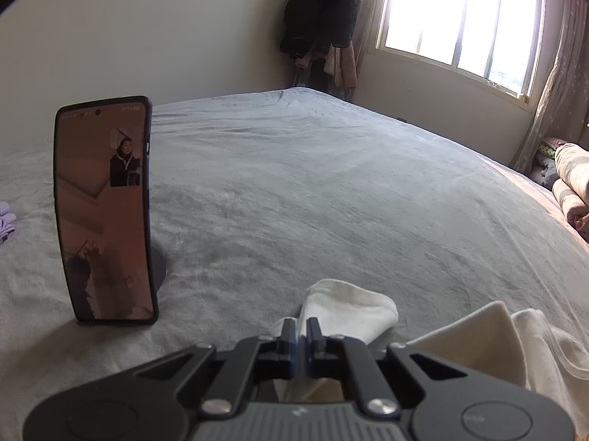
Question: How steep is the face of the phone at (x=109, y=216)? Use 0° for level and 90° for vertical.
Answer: 70 degrees.

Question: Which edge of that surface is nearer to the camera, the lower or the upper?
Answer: Upper.

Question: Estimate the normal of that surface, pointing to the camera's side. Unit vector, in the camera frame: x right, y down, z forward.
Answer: (0.27, 0.22, -0.94)

